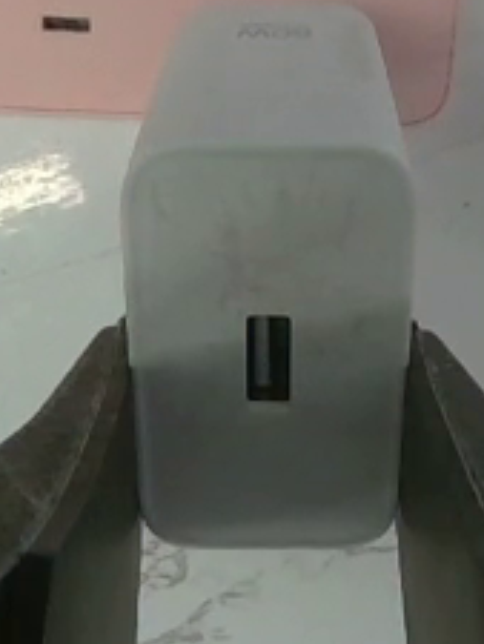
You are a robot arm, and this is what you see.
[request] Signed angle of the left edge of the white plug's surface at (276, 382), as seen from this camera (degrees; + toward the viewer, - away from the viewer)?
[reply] 0
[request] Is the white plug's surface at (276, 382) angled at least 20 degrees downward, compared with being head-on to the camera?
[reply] Yep
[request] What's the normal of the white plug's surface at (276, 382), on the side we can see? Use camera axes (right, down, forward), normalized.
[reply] [-0.02, 0.49, -0.87]
